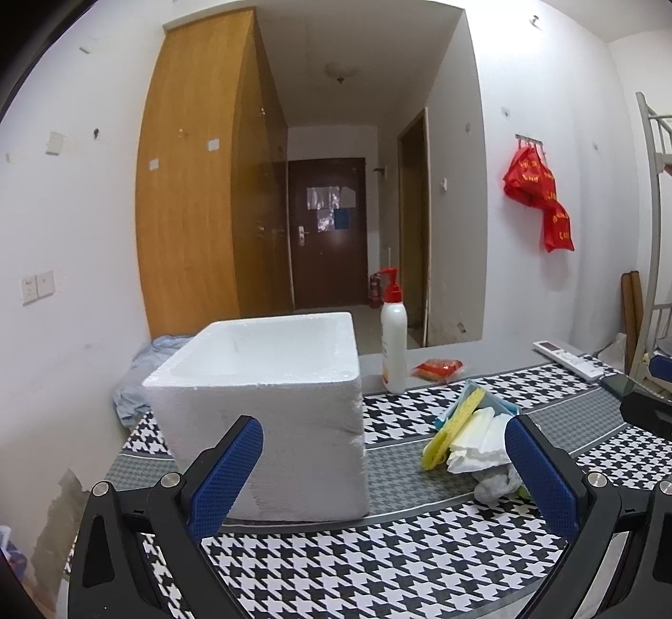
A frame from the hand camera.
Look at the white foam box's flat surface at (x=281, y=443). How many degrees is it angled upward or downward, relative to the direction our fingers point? 3 degrees down
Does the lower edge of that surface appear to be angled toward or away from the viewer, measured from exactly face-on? away
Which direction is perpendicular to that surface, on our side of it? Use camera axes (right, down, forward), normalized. x=0.00, y=0.25, z=-0.97
